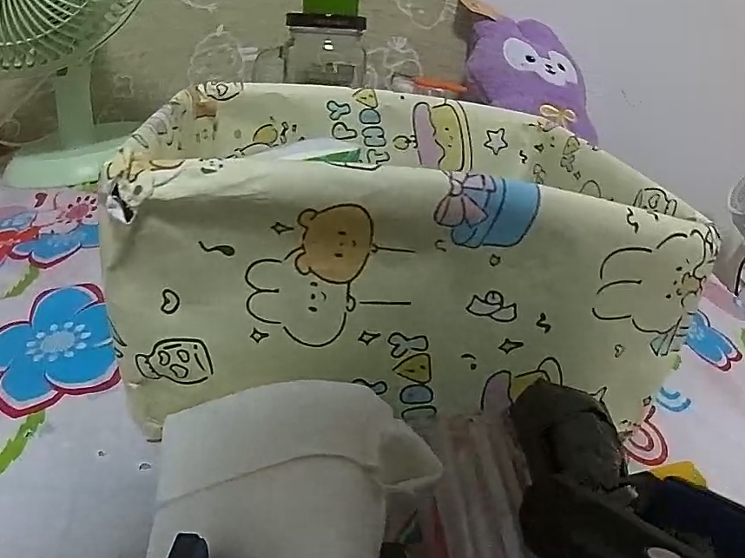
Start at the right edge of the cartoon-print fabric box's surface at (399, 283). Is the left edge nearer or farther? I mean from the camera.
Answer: nearer
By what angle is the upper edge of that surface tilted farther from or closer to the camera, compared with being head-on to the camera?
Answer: closer to the camera by 32°
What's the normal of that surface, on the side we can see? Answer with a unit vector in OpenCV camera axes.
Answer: [0.15, 0.51, -0.85]
